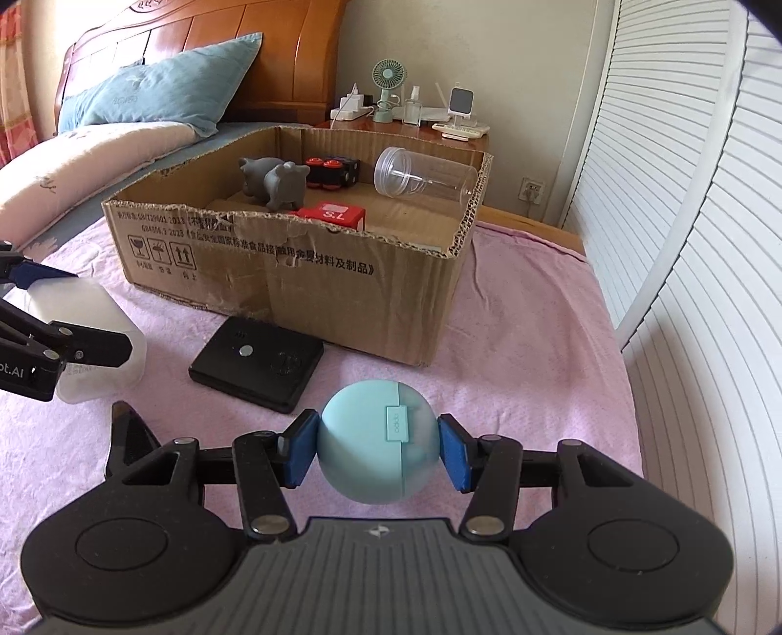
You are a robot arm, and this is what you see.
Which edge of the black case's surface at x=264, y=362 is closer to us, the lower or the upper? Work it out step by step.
Normal (right, down, forward): x=0.10, y=-0.73, z=-0.68
Result: Lower.
